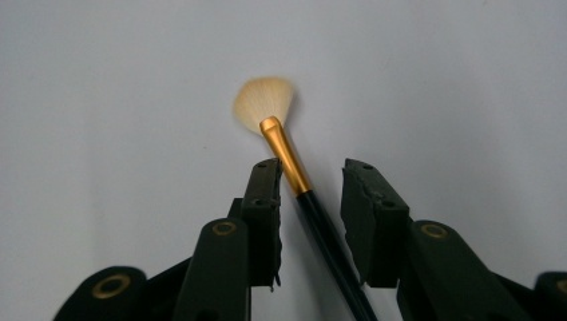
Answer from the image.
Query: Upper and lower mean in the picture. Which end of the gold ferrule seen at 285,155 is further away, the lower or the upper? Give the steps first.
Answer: Ends: lower 304,192; upper 266,118
Axis, upper to lower (right, down, forward): [0.45, 0.88, -0.16]
Result: Upper
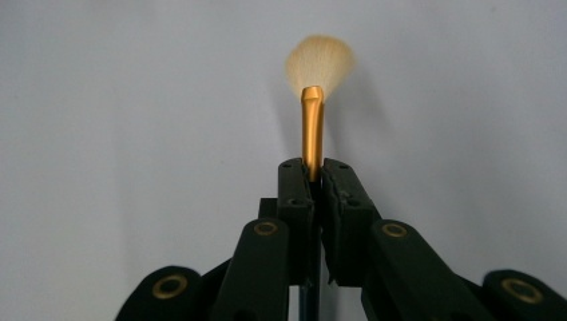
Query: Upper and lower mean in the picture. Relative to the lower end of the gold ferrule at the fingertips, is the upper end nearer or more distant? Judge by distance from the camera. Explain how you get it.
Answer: Ends: upper 314,86; lower 313,181
Axis, lower to upper (right, down, forward): [-0.02, -0.97, -0.26]
Result: Nearer
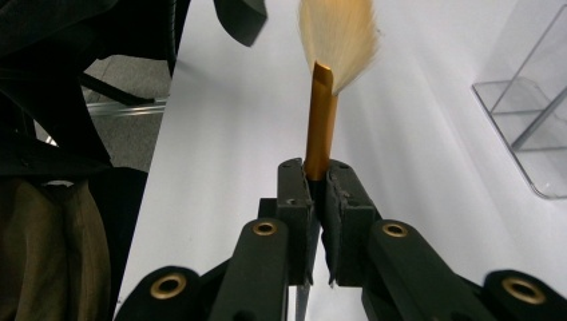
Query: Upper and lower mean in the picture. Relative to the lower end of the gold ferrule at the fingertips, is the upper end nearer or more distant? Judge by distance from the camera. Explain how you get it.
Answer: Ends: upper 325,62; lower 317,180
Axis, lower to upper (right, down, forward): [0.01, -0.89, -0.46]
Result: Nearer
